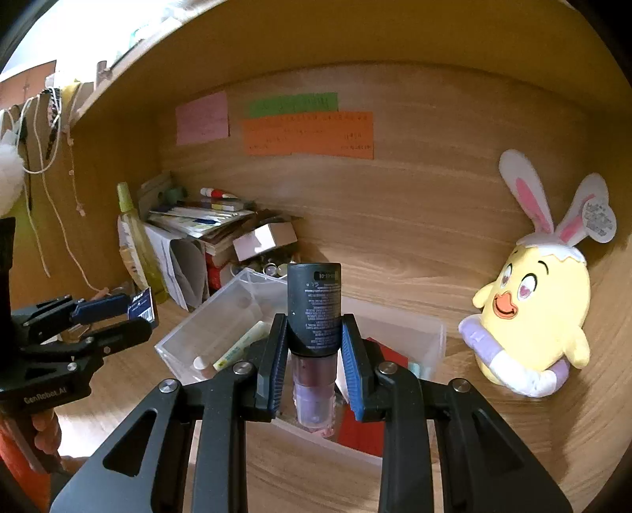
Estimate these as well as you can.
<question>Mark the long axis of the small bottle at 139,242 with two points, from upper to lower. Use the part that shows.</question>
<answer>119,182 and 165,300</answer>
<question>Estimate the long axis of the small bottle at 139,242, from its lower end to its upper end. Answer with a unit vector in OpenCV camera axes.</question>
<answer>[-0.08, -0.86, -0.51]</answer>
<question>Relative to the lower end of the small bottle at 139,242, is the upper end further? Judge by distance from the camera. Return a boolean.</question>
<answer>false</answer>
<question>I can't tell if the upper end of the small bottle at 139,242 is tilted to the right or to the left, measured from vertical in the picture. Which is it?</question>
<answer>left</answer>
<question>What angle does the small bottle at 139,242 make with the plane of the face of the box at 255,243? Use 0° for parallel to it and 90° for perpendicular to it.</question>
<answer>19°</answer>
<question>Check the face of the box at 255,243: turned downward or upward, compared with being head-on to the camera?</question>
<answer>down</answer>
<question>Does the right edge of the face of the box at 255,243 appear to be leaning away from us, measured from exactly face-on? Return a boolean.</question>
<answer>false</answer>
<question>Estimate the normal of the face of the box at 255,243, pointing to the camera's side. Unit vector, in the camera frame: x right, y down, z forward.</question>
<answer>[-0.35, 0.20, -0.92]</answer>
